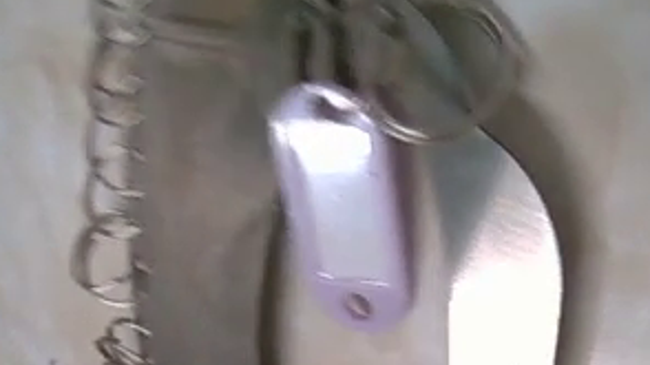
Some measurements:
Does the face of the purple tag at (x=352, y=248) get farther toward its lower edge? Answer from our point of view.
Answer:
yes
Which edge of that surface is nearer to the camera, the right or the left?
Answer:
right
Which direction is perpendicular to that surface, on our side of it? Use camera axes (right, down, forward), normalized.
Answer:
(-0.42, 0.51, -0.75)
